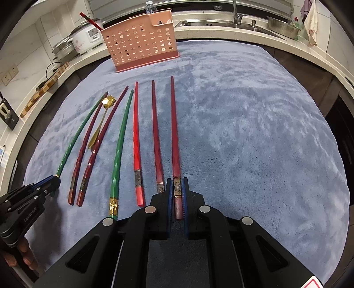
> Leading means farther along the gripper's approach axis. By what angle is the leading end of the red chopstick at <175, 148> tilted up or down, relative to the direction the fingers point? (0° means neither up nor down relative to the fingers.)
Up by 40°
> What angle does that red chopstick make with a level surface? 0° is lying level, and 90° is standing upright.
3°
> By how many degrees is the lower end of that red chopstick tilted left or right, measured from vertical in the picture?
Right by 3°
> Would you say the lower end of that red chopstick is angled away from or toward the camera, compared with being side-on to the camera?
Toward
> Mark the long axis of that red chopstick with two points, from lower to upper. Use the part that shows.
<178, 219> and <172, 76>
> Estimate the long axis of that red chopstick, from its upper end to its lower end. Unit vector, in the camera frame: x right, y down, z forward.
x=0.04, y=0.80, z=-0.60
